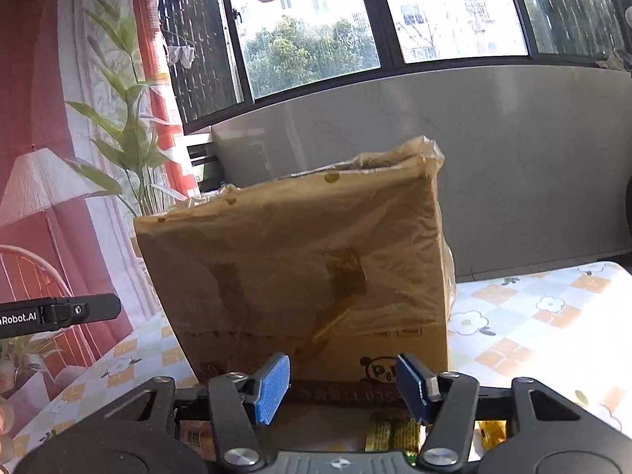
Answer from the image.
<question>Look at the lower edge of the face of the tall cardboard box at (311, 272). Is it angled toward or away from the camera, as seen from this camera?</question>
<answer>Away.</answer>
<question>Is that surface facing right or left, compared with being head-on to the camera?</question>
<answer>Left.</answer>
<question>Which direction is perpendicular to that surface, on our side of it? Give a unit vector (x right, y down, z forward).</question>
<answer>(-0.32, 0.34, -0.89)</answer>
